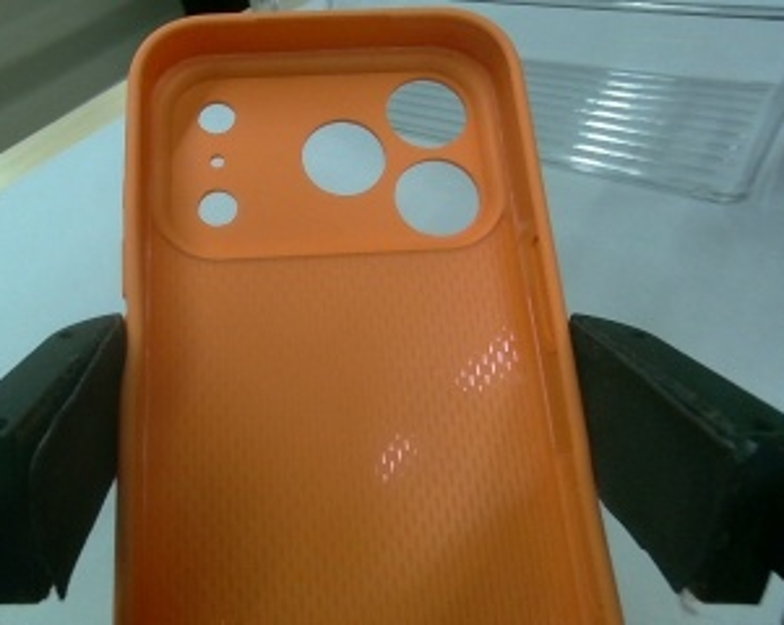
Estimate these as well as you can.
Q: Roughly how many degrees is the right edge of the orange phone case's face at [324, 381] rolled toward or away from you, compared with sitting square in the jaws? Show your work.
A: Normal (right, down, forward): x=0.17, y=-0.26, z=-0.95
Line between the fingertips: x=0.98, y=0.00, z=0.18
Result: 0 degrees
